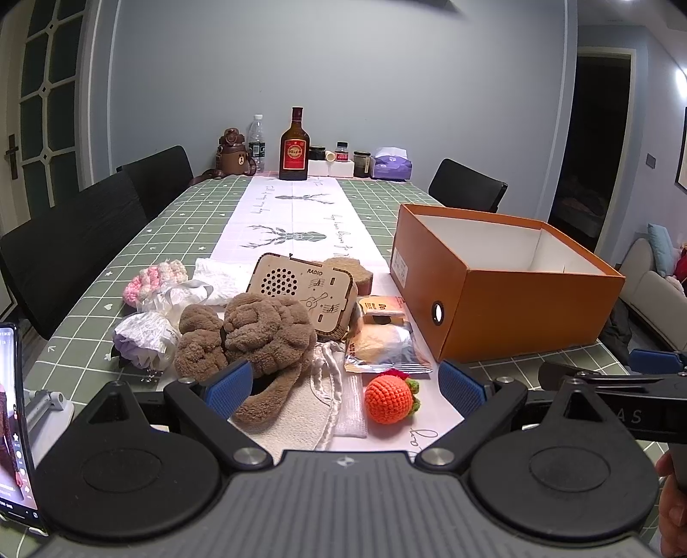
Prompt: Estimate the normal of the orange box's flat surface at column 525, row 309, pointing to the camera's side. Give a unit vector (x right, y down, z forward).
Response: x=0.13, y=0.48, z=-0.87

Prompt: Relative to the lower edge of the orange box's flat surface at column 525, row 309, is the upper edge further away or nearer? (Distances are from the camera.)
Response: nearer

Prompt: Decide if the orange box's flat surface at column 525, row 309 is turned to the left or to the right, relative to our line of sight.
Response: right

